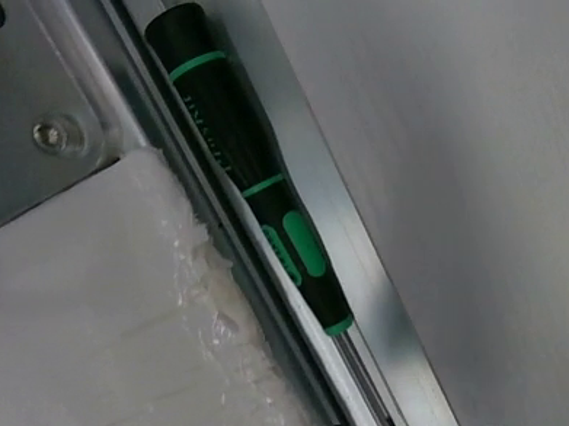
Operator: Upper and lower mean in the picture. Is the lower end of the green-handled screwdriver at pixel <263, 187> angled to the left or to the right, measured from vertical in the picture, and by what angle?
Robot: Right by 30°.
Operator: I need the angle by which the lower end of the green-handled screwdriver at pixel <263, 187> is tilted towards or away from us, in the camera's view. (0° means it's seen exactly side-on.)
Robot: Towards by 6°.
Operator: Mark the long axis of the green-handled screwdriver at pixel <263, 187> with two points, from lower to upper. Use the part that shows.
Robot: <345, 330> and <164, 12>
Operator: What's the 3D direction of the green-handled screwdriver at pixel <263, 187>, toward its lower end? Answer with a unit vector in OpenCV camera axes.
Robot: [0.48, 0.88, -0.05]
